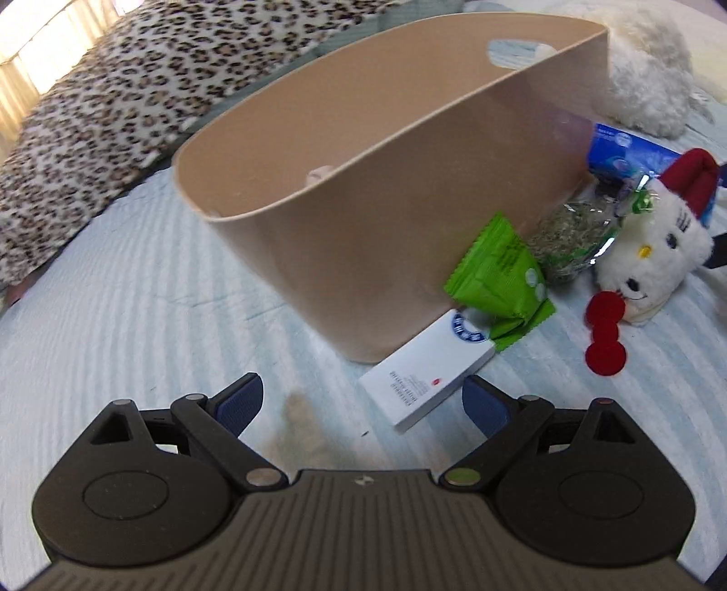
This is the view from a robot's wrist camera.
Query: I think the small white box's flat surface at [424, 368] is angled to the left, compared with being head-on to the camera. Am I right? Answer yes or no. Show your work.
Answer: Normal (right, down, forward): x=-0.30, y=-0.55, z=-0.78
Result: yes
